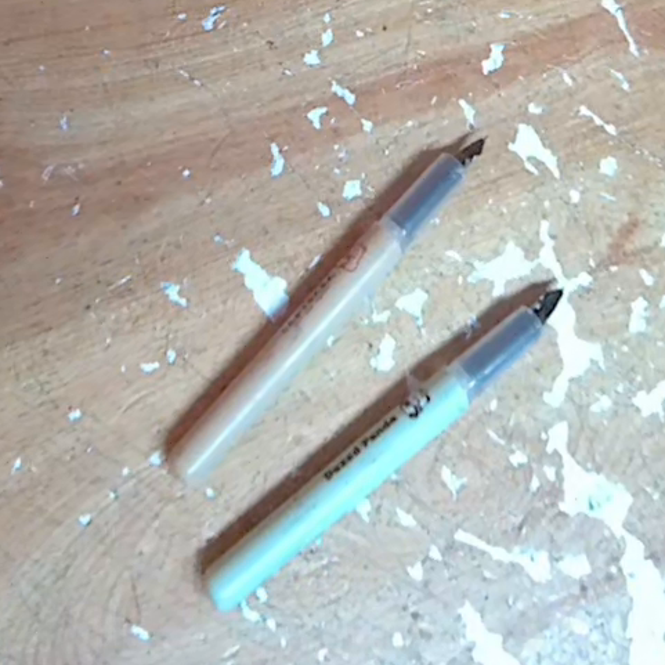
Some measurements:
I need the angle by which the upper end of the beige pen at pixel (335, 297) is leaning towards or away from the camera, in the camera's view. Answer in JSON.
{"direction": "away", "degrees": 13}
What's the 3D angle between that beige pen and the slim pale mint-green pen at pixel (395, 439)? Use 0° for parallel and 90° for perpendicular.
11°
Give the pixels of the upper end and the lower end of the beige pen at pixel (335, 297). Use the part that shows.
(479, 137) and (176, 473)
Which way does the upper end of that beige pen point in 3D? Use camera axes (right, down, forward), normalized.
[0.69, -0.69, 0.20]
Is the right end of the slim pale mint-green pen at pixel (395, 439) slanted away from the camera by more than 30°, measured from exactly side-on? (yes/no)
no
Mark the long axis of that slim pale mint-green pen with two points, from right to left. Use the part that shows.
(562, 295) and (211, 596)
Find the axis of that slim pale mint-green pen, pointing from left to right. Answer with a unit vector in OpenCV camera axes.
[0.80, -0.55, 0.25]
